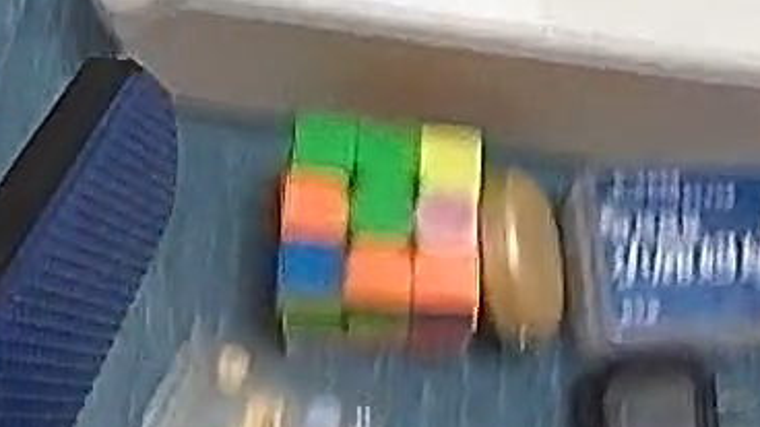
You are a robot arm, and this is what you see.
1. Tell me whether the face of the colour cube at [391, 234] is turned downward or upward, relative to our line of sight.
Up.
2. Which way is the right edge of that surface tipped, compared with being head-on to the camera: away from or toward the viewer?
Away.
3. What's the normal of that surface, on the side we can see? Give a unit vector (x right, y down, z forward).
(0.15, -0.25, -0.96)
